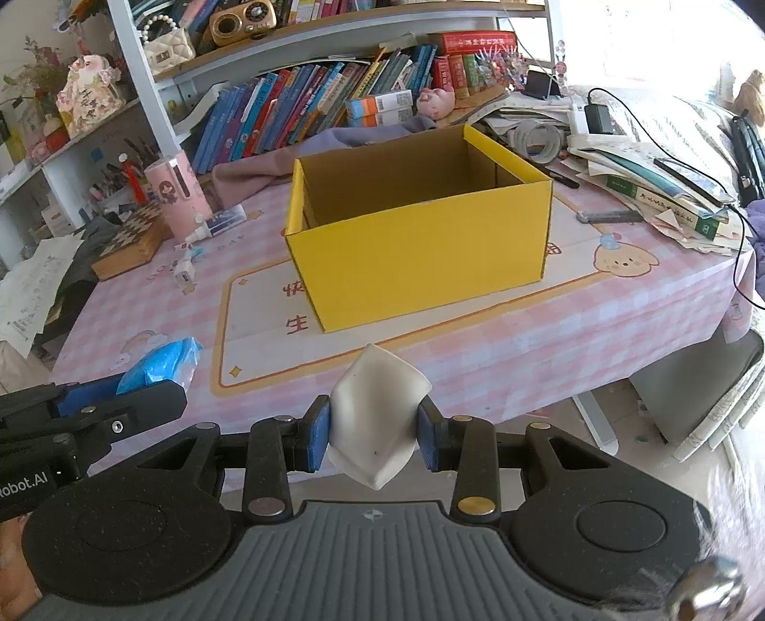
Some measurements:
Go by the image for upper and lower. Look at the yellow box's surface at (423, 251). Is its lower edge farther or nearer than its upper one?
farther
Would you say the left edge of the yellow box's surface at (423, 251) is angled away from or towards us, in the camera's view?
towards
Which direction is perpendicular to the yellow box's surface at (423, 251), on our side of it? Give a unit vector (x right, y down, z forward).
x=0.18, y=0.67, z=-0.72
